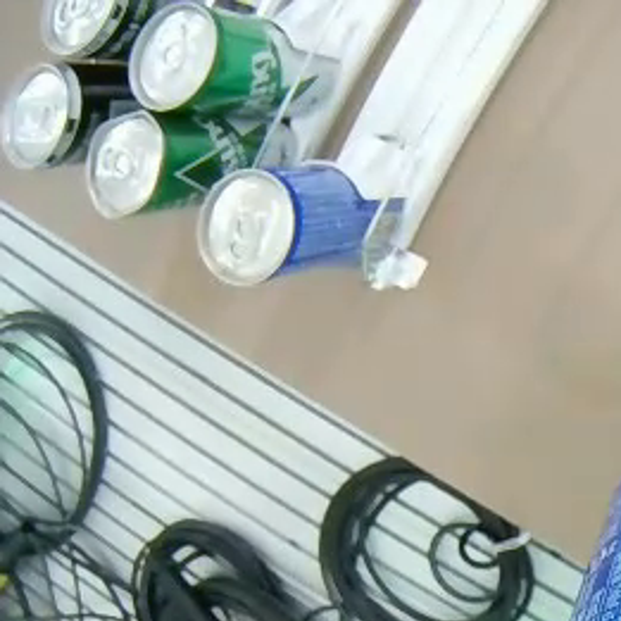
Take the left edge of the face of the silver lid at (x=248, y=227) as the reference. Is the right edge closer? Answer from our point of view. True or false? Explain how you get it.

Normal (right, down, forward): [-0.44, 0.14, -0.88]
Result: true

